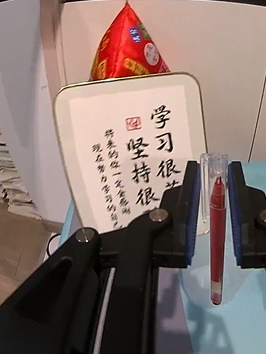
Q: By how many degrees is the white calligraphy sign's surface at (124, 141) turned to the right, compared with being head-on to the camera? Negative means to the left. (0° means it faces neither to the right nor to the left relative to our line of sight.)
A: 5
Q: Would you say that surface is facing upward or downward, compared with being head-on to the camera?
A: down
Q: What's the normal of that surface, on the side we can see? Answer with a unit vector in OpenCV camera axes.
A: x=0.12, y=0.30, z=-0.94
